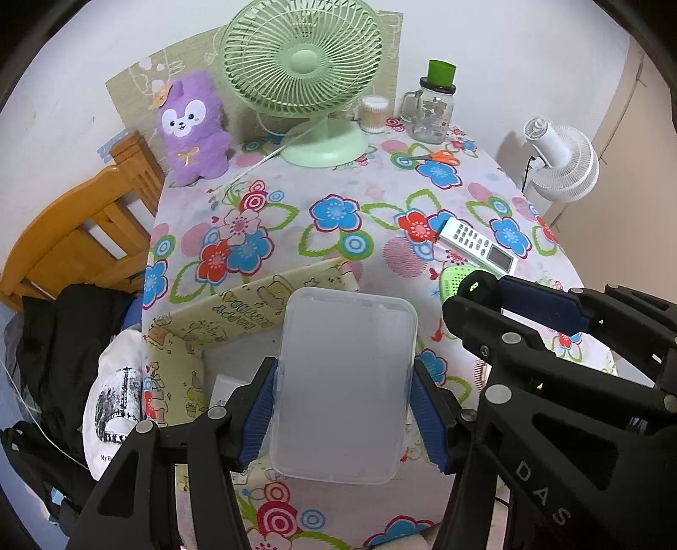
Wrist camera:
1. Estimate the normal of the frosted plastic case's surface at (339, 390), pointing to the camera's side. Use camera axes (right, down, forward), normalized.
[0.01, -0.31, -0.95]
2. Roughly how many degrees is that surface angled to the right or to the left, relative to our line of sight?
1 deg to the right
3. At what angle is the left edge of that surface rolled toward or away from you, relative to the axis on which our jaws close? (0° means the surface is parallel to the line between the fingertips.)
0 deg
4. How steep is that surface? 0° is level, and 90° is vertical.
12 deg
